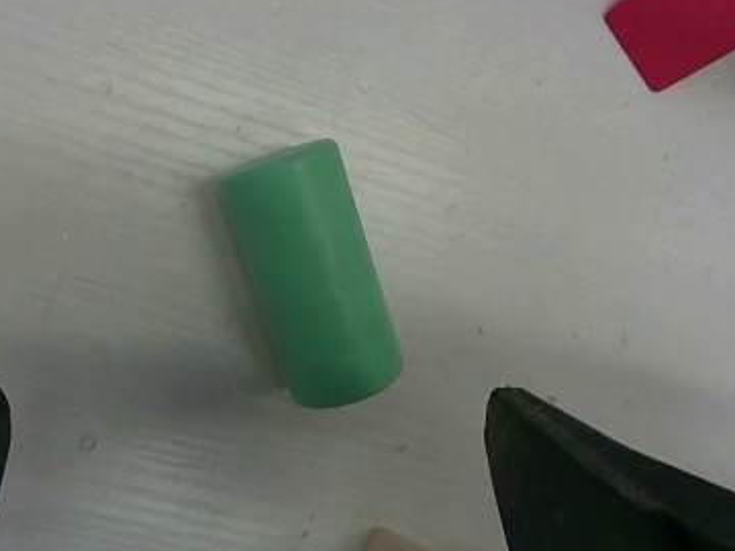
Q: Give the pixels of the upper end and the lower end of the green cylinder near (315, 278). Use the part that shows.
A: (275, 153) and (354, 402)
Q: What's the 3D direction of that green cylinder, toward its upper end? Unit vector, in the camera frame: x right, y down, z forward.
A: [-0.28, -0.94, -0.21]
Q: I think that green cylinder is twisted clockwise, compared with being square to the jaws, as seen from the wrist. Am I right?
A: No
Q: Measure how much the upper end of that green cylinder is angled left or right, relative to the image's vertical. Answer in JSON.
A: {"direction": "left", "degrees": 18}
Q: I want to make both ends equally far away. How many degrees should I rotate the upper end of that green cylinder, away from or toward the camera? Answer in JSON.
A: {"turn": "away", "degrees": 11}
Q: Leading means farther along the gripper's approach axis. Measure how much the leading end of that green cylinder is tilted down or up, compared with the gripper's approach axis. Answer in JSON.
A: {"direction": "up", "degrees": 55}
